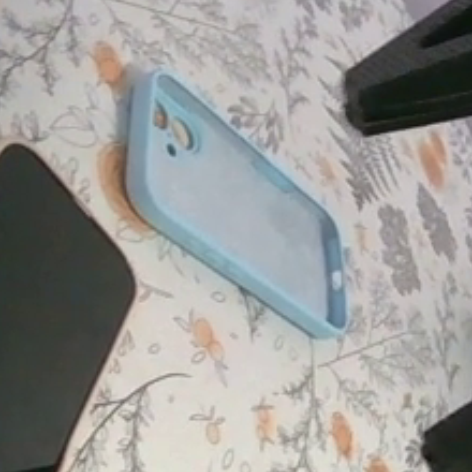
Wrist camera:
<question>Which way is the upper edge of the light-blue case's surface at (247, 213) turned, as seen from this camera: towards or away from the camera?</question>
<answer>away</answer>
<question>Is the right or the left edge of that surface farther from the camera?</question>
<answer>right</answer>
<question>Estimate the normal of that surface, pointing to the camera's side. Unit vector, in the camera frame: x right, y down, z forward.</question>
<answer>x=0.81, y=-0.33, z=-0.48</answer>
